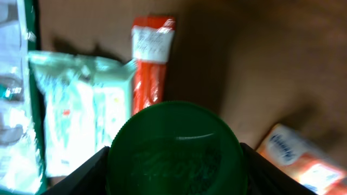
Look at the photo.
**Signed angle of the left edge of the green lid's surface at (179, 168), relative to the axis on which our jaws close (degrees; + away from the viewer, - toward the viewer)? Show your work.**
Normal (right, down, forward): (0.02, -0.29, -0.96)
Line between the fingertips: (1.00, 0.01, 0.00)
Result: -1

